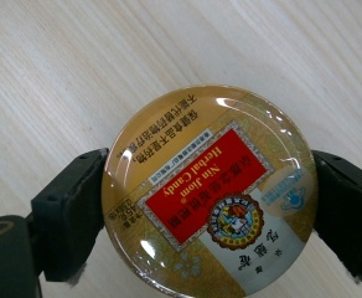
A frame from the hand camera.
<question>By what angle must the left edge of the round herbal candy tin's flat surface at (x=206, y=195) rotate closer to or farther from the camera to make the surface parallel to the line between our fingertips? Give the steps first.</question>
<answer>Normal (right, down, forward): x=0.01, y=-0.01, z=-1.00
Line between the fingertips: x=1.00, y=0.01, z=0.00
Result: 0°</answer>
